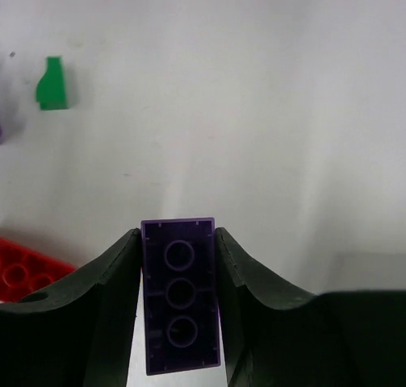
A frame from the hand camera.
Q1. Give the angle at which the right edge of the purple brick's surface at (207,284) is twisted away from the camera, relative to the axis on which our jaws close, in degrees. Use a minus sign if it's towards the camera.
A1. 7

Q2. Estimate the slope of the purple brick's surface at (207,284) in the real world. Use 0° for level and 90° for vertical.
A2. 9°

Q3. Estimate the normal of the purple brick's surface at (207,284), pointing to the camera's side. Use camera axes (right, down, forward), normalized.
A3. x=0.14, y=-0.13, z=-0.98

